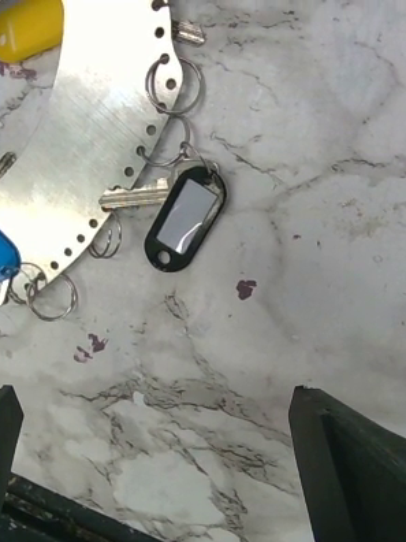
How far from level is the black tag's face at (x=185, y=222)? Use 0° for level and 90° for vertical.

6°.

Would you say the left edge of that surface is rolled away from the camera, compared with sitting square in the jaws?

Yes.

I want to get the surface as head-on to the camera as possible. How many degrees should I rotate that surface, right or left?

Turn it right by 17°.

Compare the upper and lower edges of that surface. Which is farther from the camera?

Lower.

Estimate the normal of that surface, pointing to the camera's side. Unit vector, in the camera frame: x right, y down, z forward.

(-0.26, 0.23, -0.94)

